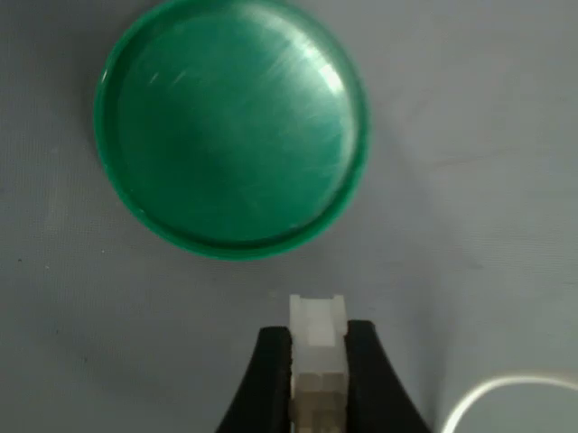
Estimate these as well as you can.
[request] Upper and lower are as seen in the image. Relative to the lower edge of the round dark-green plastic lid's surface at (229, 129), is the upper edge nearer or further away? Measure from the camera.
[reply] Nearer
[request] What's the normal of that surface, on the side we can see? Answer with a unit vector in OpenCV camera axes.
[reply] x=0.01, y=0.36, z=-0.93
